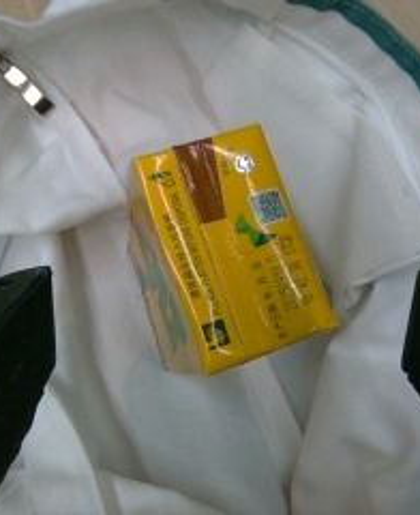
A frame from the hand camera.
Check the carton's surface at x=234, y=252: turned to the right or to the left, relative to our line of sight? to the right
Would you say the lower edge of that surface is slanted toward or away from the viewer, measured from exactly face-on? toward the viewer
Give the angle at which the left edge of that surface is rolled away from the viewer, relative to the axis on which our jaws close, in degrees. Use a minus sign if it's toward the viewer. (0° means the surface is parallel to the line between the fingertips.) -6
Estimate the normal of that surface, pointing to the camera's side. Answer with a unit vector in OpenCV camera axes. x=0.17, y=-0.22, z=-0.96
